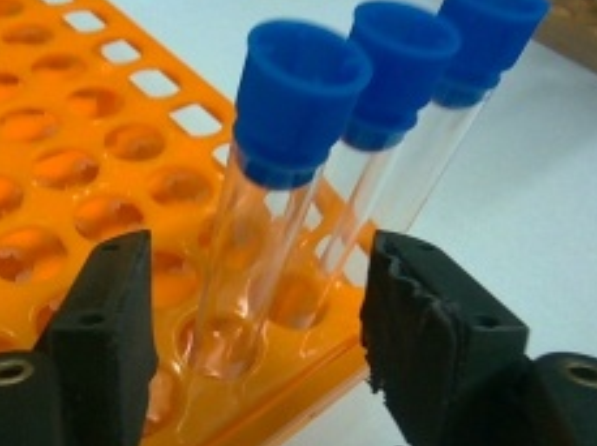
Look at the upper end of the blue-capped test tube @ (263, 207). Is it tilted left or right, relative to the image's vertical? Right
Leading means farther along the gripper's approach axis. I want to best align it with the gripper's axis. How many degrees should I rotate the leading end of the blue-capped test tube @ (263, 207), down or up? Turn it up by 56 degrees
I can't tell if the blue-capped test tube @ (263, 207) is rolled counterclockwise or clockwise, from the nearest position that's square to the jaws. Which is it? Clockwise
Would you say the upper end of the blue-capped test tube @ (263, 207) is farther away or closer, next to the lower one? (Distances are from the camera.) Closer
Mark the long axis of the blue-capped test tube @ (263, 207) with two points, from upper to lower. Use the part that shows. (315, 25) and (214, 377)
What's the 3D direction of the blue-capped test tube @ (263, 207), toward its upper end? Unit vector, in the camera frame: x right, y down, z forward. x=0.24, y=-0.67, z=-0.70
